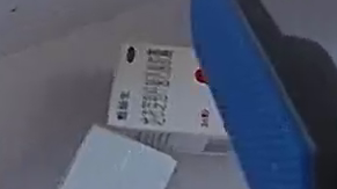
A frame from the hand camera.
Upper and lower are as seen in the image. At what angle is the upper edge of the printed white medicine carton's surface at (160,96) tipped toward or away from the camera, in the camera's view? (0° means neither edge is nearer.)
20° away

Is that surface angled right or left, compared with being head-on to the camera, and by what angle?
7° right

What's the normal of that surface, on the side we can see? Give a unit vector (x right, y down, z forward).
x=0.13, y=-0.35, z=-0.93

